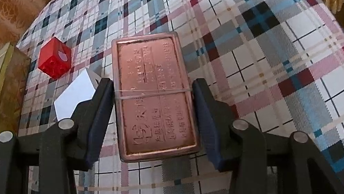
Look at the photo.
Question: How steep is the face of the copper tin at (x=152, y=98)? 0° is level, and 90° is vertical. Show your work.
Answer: Normal (right, down, forward): x=0.04, y=-0.31, z=-0.95
Up: x=-0.49, y=-0.34, z=-0.80
Result: 32 degrees

